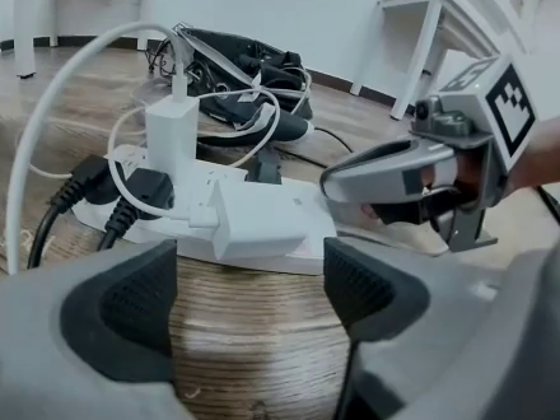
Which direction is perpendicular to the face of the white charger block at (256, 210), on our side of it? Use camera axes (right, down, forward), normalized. [0.43, -0.57, -0.70]
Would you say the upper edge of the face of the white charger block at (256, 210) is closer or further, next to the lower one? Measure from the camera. Further.
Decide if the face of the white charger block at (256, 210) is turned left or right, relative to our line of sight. Right.
